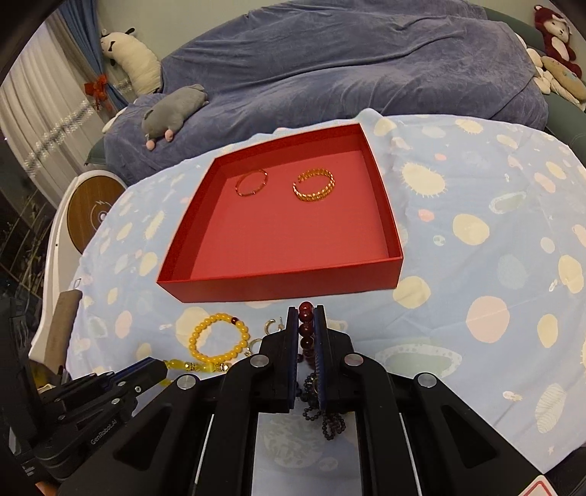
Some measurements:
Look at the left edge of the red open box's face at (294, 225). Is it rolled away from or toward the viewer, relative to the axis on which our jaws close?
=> Away.
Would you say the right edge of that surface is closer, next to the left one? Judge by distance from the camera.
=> Yep.
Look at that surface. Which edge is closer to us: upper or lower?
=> Lower.
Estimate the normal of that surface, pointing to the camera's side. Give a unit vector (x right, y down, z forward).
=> [-0.29, -0.58, -0.76]
